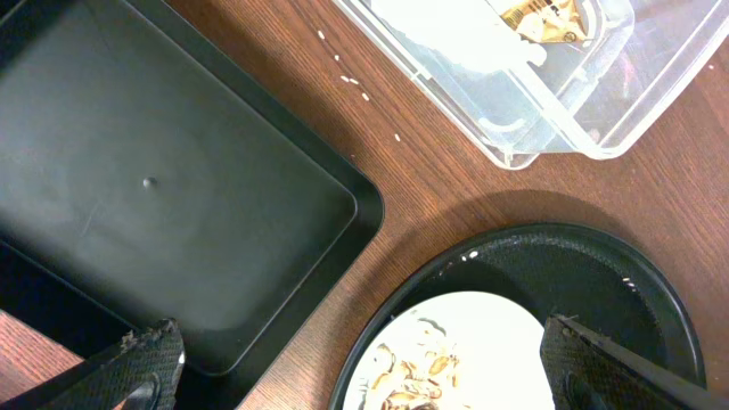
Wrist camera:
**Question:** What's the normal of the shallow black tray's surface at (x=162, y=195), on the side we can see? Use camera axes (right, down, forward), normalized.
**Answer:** (0.23, 0.04, -0.97)

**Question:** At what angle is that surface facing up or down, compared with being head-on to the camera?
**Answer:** Down by 1°

